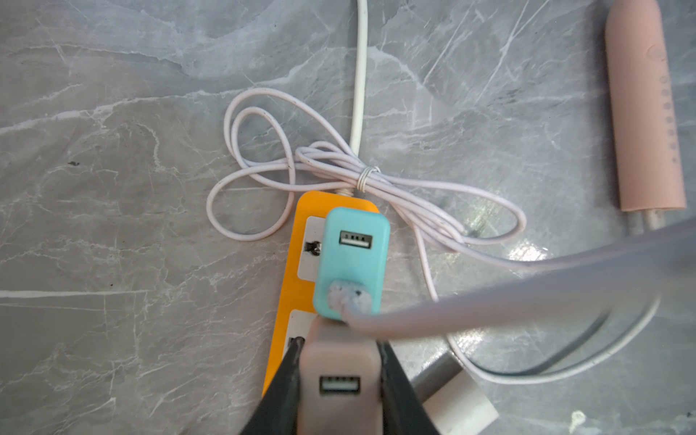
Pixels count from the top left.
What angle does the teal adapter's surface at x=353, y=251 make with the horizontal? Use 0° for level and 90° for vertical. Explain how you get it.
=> Normal (right, down, forward): x=-0.03, y=-0.06, z=-1.00
Up: x=-0.03, y=-0.08, z=-1.00
Result: 2°
